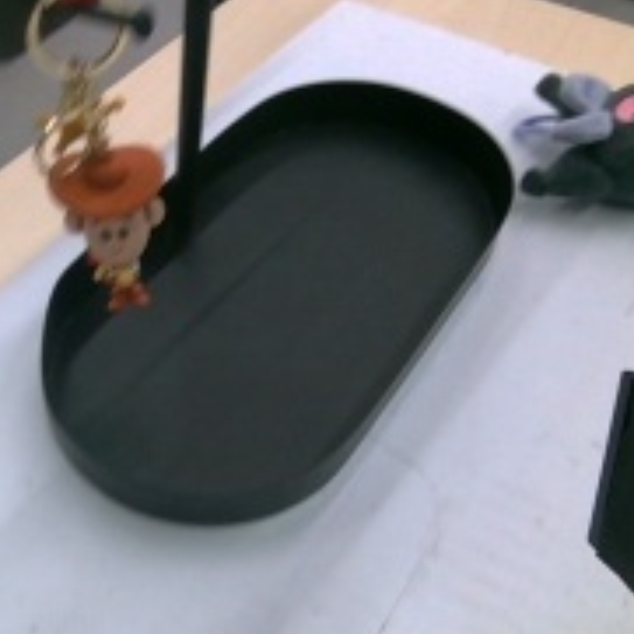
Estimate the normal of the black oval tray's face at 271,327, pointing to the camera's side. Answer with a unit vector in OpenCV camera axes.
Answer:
[0.14, -0.64, -0.76]
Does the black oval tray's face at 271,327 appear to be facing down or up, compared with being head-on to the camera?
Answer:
Up
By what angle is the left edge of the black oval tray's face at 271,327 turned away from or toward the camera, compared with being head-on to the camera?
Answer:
Toward by 7°
